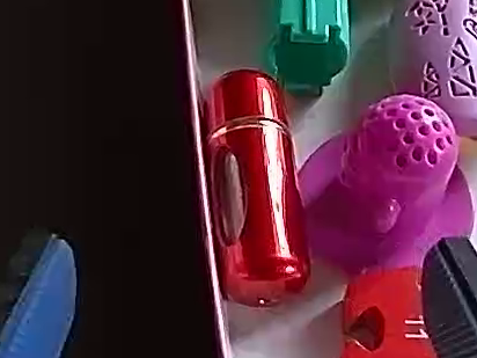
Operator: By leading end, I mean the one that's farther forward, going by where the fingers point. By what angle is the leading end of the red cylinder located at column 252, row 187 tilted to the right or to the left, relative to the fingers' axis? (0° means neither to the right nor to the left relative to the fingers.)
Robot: to the left by 8 degrees
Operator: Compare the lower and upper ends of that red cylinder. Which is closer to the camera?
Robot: the lower end
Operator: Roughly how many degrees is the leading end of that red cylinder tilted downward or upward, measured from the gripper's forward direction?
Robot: upward by 35 degrees
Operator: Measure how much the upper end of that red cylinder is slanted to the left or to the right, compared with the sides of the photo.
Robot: to the left by 8 degrees
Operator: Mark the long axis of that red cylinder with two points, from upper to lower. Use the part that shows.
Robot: column 236, row 70 and column 269, row 304
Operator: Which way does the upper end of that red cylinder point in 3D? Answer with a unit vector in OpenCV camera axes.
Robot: [-0.11, -0.86, 0.49]
